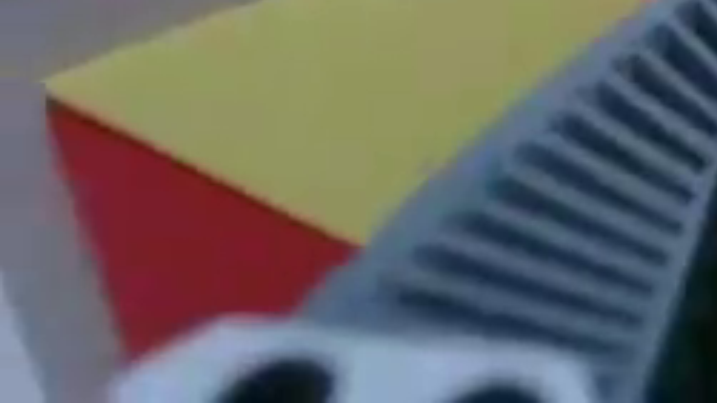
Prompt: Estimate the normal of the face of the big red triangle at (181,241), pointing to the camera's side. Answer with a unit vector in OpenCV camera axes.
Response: (-0.40, 0.29, -0.87)

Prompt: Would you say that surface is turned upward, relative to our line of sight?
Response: No.

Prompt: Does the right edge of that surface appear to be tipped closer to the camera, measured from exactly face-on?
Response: Yes.

